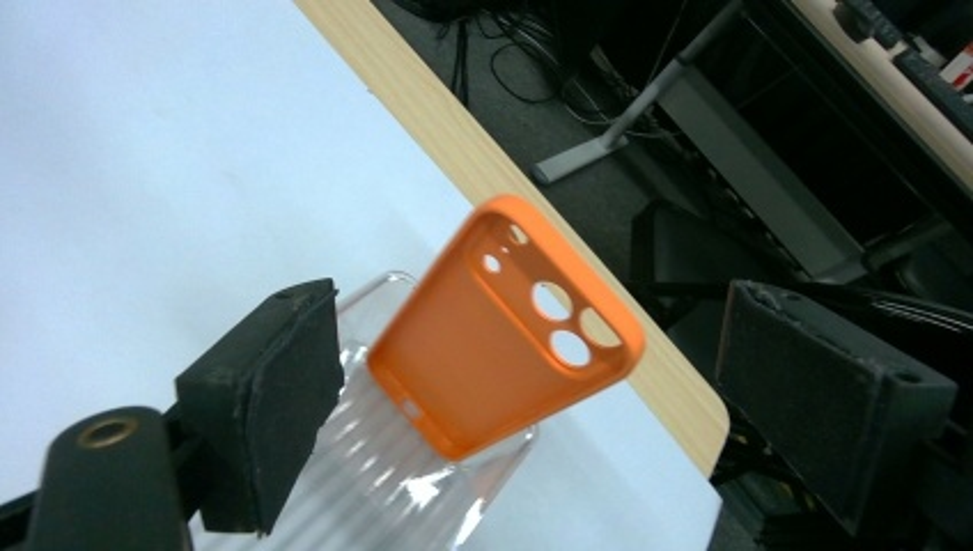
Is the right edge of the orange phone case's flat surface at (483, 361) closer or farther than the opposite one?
closer
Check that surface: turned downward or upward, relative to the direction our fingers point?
downward
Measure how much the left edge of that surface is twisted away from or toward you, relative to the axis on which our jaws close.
away from me by 34°
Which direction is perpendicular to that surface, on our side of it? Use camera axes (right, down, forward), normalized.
x=-0.56, y=0.47, z=-0.68
